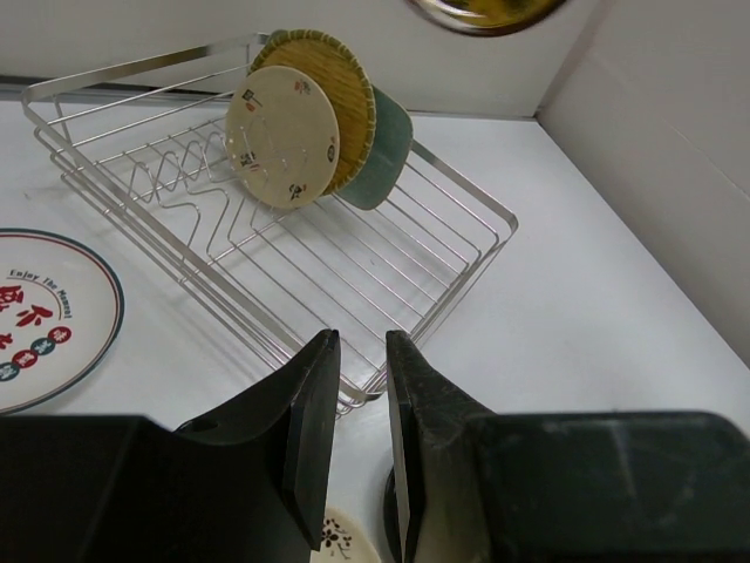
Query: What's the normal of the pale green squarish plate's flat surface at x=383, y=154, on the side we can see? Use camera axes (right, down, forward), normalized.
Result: x=-0.41, y=0.39, z=-0.82
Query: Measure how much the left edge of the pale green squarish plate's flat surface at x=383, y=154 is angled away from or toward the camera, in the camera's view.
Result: Away from the camera by 24 degrees
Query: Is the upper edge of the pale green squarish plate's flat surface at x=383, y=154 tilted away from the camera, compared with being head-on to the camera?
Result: No
